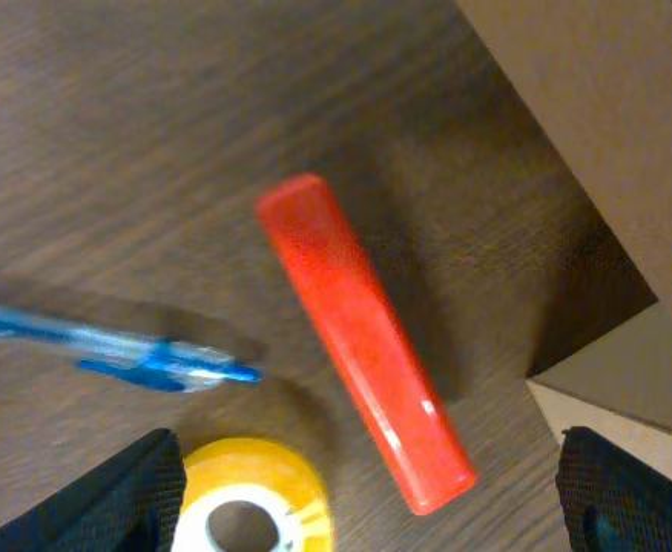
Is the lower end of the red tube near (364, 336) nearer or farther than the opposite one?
farther
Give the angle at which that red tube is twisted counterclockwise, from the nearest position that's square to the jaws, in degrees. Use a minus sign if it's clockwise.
28
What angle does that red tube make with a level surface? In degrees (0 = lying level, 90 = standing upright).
6°
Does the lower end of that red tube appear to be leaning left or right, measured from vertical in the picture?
right
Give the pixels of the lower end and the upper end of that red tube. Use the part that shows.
(450, 500) and (284, 182)
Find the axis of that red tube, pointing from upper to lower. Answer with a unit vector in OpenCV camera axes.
(0.46, 0.88, 0.11)
